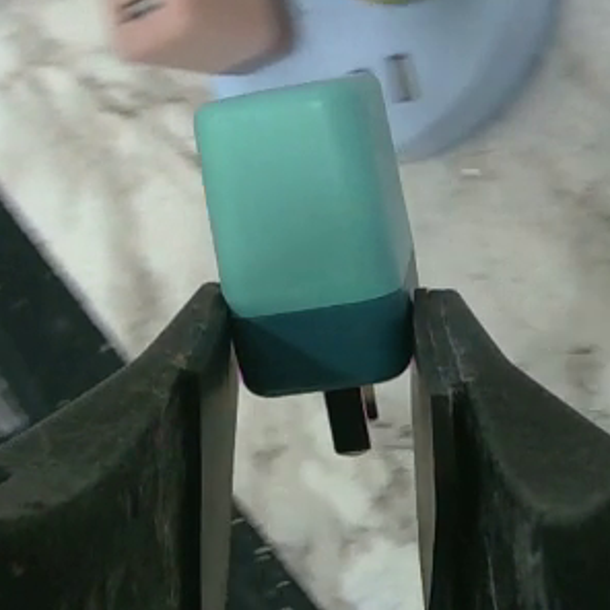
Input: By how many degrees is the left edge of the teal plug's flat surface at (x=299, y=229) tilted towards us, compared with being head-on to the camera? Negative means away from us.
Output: -10
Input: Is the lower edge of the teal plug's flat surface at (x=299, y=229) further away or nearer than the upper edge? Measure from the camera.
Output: further away
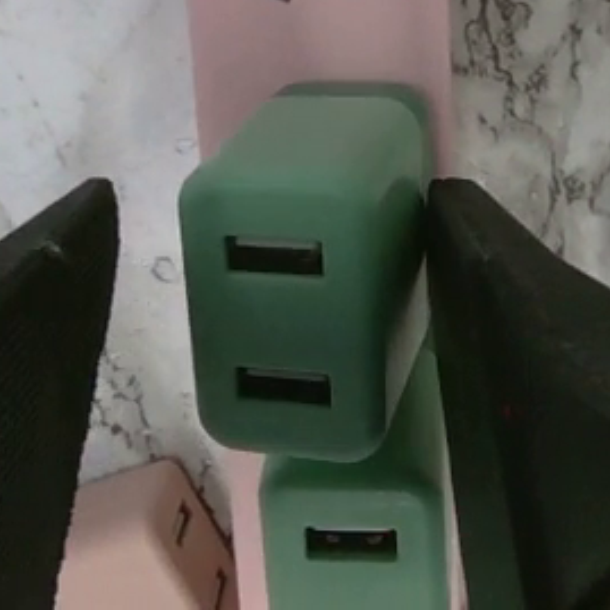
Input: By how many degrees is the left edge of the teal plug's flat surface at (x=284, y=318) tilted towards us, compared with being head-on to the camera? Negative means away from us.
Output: -14
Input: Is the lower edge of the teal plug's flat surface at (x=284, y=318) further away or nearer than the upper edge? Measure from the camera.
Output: further away
